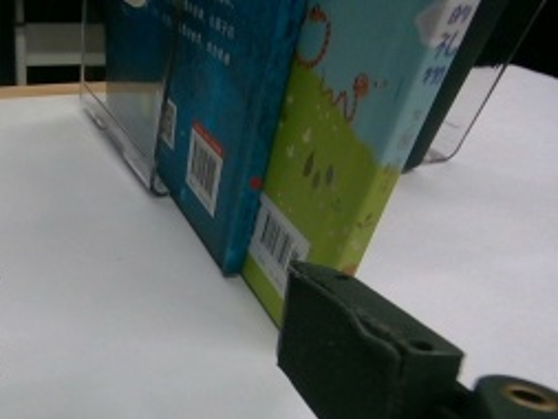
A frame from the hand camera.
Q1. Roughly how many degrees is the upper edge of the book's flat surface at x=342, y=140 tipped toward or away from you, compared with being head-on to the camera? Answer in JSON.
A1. {"direction": "toward", "degrees": 6}

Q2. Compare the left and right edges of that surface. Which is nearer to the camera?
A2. right

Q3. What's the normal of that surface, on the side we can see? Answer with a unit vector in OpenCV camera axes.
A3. [-0.84, 0.13, -0.52]

